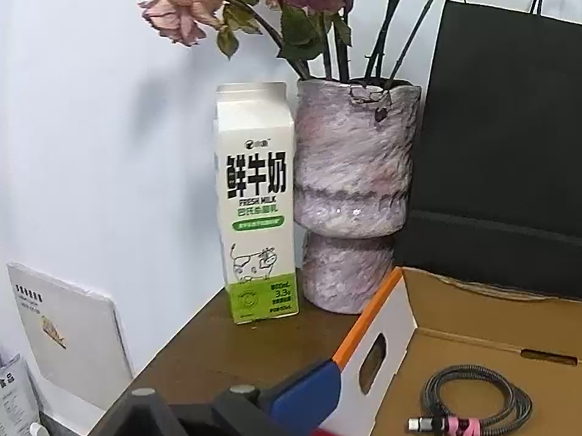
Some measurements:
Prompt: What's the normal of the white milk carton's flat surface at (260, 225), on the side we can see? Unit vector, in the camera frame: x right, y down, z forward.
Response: [0.23, 0.32, -0.92]

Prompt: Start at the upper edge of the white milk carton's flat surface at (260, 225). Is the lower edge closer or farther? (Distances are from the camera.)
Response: farther

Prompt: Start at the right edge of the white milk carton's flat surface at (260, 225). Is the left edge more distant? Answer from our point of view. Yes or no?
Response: no

